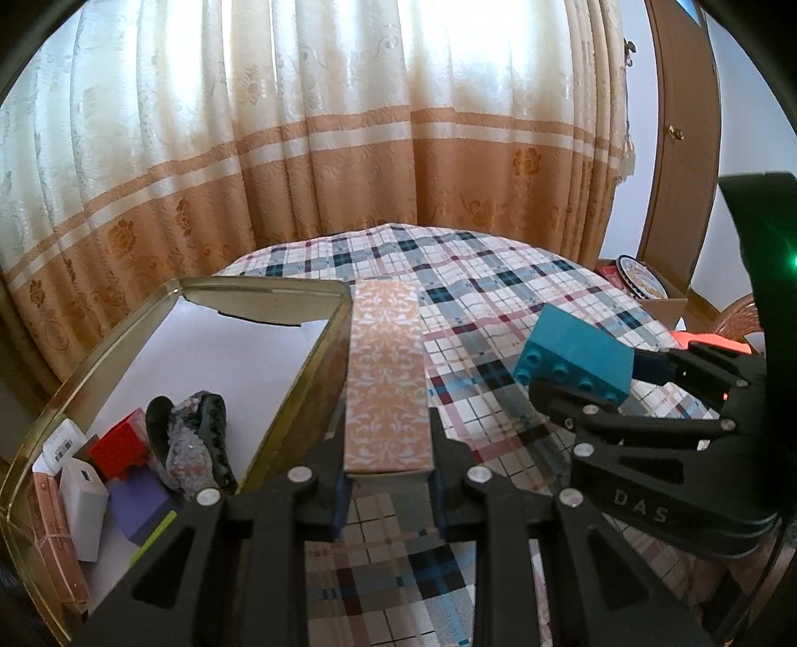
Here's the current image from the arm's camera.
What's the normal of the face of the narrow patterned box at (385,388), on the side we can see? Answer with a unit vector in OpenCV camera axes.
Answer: [0.06, -0.63, -0.77]
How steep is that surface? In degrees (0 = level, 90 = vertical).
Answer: 11°
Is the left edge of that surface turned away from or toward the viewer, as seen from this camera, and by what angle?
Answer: Toward by 1°
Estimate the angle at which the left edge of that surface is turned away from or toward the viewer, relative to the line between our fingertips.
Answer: Toward by 1°
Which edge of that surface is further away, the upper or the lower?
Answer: Upper
